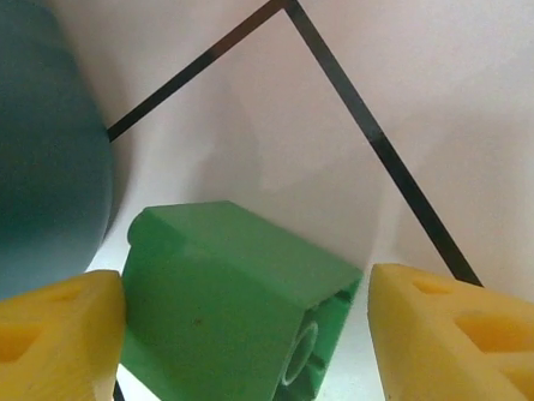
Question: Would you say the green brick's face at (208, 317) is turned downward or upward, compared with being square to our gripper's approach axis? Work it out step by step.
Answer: Normal (right, down, forward): x=-0.42, y=0.03, z=-0.91
Fingers: x=-0.06, y=-0.59, z=0.80
Result: Up.

